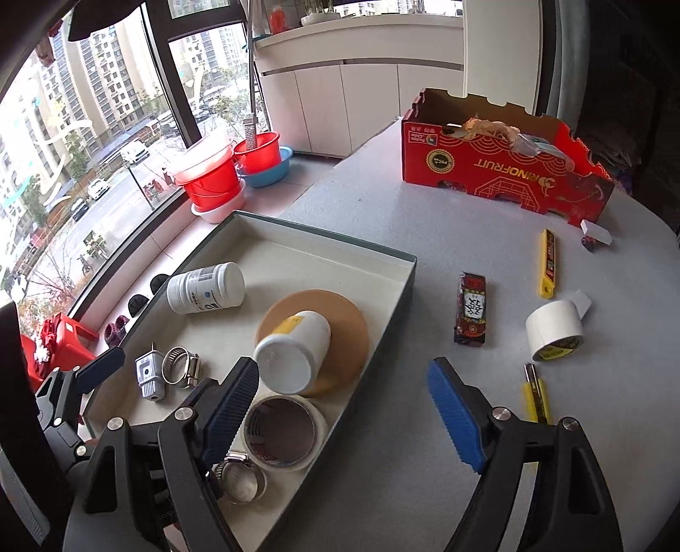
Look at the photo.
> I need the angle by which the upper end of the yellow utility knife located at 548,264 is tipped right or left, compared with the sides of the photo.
1 degree right.
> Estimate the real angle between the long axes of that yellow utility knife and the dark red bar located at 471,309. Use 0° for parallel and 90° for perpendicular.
12 degrees.
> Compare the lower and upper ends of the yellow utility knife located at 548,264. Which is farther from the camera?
The upper end.
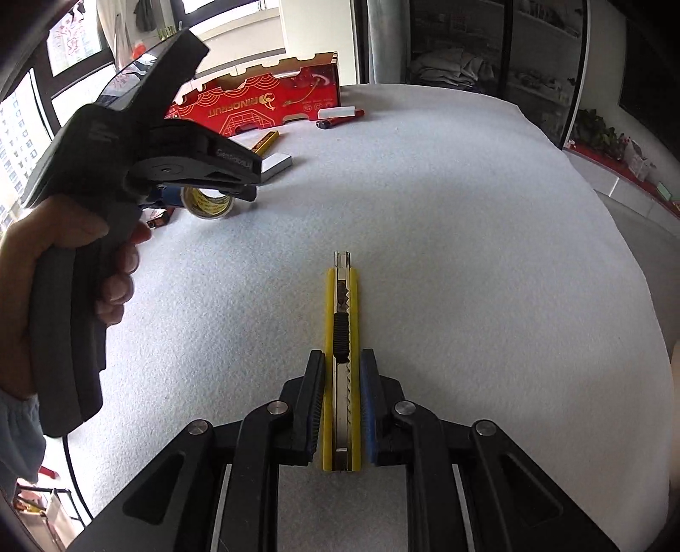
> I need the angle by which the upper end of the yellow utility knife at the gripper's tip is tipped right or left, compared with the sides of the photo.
0 degrees.
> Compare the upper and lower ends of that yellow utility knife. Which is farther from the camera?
The upper end.
